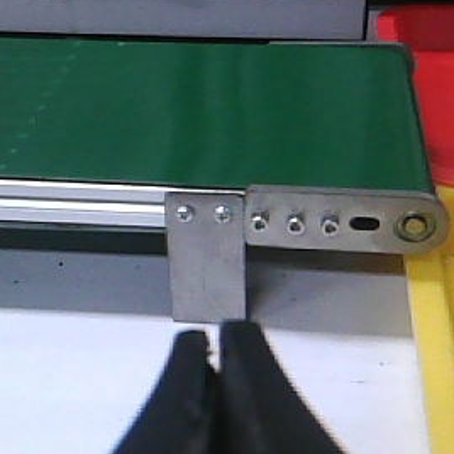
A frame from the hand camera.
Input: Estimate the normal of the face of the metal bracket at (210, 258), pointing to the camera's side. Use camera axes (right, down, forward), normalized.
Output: [-0.10, 0.57, -0.82]
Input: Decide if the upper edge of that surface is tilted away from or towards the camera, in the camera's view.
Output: Towards.
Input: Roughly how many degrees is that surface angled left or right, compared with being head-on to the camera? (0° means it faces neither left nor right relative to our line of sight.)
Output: Left by 9°.
